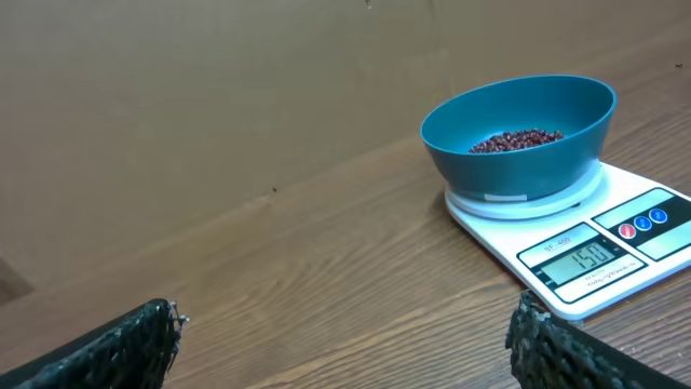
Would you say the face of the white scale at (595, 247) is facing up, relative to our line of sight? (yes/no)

yes

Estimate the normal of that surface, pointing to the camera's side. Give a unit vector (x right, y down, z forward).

[-0.31, -0.77, -0.57]

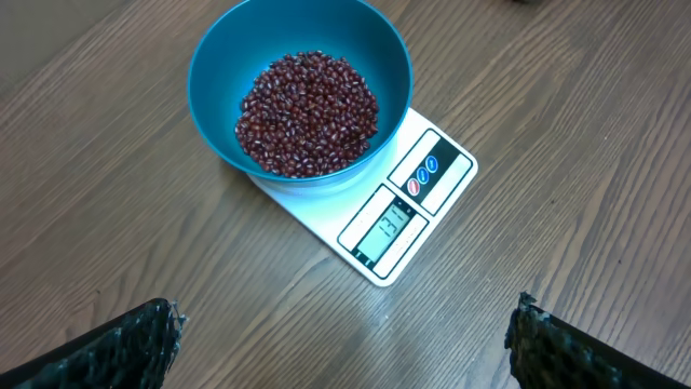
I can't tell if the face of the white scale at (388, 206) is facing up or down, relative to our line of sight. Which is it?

up

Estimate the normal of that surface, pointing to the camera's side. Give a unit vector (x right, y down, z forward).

[0.07, -0.22, -0.97]

